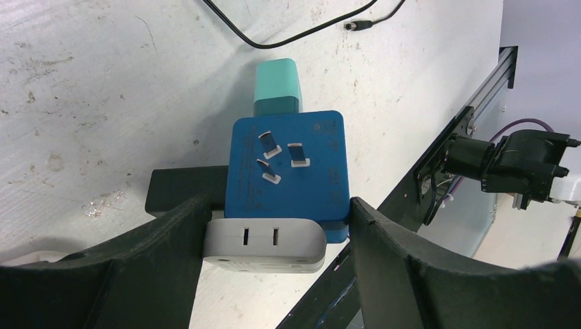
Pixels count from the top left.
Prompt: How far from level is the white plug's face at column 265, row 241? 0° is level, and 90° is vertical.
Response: 60°

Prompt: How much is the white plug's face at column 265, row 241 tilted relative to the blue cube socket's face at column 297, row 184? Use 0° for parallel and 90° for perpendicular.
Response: 3°

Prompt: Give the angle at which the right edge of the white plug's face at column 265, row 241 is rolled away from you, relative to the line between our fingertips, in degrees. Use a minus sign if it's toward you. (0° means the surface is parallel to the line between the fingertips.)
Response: -5

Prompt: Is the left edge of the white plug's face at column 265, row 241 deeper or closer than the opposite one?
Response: deeper

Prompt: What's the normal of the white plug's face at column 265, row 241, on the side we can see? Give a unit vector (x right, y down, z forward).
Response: x=-0.09, y=-0.36, z=-0.93

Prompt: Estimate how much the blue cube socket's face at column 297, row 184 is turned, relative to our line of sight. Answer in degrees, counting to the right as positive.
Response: -7

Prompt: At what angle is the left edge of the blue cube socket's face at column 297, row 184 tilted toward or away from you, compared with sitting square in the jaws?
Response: 8° away from me

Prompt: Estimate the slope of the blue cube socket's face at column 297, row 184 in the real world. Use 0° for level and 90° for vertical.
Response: 63°

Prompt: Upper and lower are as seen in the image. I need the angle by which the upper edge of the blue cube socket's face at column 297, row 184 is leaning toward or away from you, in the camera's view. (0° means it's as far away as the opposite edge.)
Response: 19° away from me

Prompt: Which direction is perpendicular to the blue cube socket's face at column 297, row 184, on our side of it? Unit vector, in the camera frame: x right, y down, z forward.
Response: x=-0.13, y=-0.39, z=-0.91

